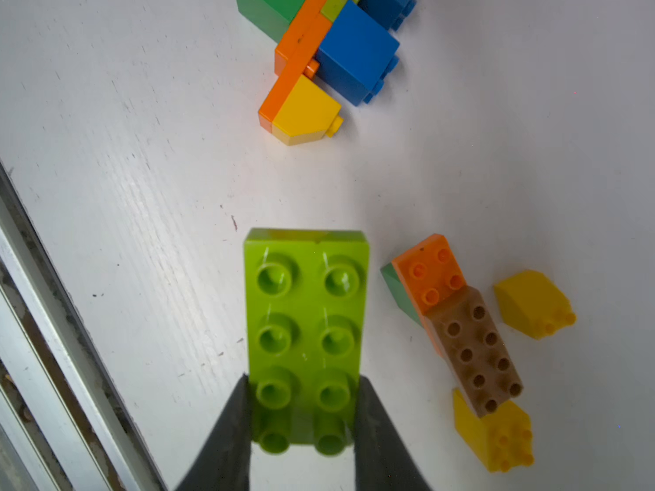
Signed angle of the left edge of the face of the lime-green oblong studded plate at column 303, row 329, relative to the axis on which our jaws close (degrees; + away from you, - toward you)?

-2

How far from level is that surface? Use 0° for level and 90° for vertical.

9°

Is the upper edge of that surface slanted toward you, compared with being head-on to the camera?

yep

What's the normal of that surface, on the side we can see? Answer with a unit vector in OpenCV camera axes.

[0.13, 0.28, -0.95]

